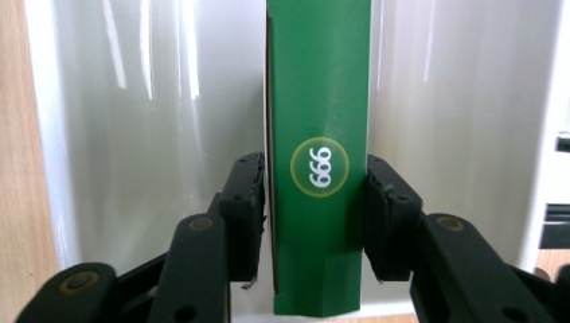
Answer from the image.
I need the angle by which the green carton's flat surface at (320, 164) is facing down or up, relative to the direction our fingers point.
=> up by 9 degrees
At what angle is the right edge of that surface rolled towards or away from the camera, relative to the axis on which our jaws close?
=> away from the camera by 3 degrees
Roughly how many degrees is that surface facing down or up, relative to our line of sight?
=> down by 9 degrees
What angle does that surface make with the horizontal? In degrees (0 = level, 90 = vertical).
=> 4 degrees
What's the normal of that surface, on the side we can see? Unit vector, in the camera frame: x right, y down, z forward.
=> (0.06, 0.15, -0.99)
